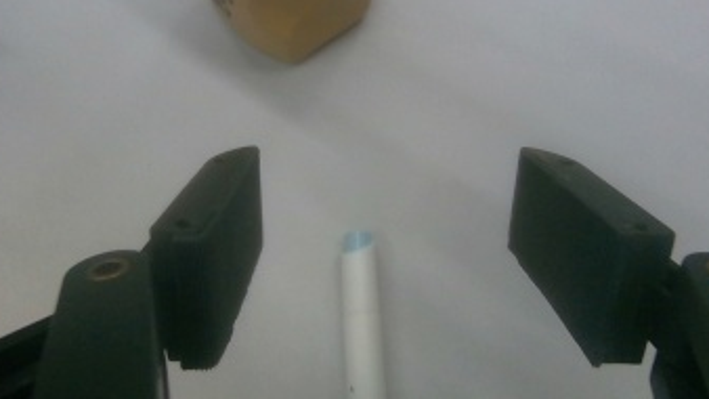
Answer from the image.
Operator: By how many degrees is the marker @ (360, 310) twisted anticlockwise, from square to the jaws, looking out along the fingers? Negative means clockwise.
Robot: 4
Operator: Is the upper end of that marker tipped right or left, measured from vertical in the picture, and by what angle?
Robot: 3 degrees left
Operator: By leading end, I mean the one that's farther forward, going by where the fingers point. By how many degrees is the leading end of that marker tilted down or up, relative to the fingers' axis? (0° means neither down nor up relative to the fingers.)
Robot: 47 degrees up
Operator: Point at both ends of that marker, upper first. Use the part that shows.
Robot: (356, 231) and (366, 398)
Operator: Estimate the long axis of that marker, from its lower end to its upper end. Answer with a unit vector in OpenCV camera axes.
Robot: (-0.05, -0.95, 0.31)
